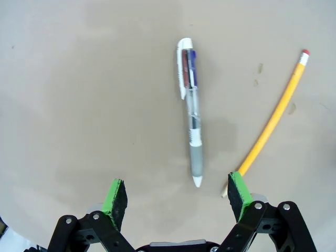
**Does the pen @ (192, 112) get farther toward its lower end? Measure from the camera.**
Yes.

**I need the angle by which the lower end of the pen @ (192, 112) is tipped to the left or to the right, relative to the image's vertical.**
To the right by 7 degrees.

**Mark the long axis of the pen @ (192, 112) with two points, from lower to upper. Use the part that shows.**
(199, 187) and (182, 38)

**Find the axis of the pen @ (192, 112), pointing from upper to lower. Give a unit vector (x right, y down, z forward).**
[0.15, 0.93, 0.34]

